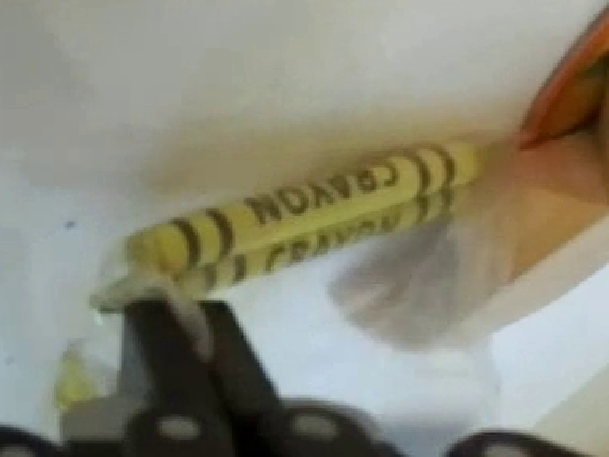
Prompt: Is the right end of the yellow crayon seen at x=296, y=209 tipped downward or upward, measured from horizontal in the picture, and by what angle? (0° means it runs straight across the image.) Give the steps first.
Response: Ends: right x=480, y=154; left x=127, y=260
Result: 17° up

